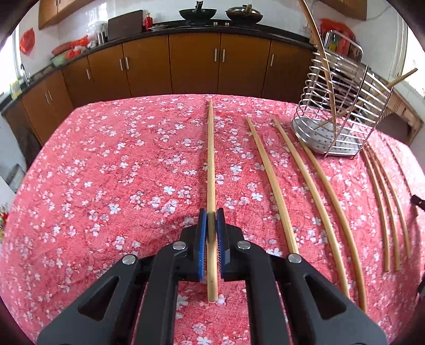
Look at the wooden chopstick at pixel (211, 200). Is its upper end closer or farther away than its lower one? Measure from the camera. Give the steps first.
Ends: upper (210, 98); lower (212, 301)
Axis, lower to upper (right, down, forward): (-0.01, -0.77, 0.64)
Result: Farther away.

